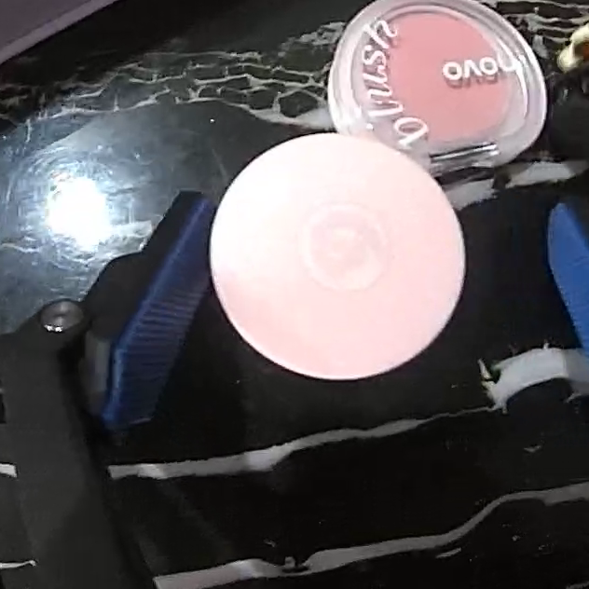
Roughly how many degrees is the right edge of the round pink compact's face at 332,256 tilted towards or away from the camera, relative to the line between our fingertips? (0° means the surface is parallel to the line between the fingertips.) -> 8 degrees away
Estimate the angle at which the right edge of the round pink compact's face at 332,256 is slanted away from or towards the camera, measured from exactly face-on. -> 4 degrees away
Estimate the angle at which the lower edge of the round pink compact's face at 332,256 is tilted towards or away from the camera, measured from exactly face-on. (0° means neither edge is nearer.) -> 9 degrees towards
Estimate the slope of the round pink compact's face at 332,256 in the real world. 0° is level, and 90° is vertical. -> 2 degrees
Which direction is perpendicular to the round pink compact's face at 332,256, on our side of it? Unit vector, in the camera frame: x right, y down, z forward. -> (0.01, -0.09, -1.00)
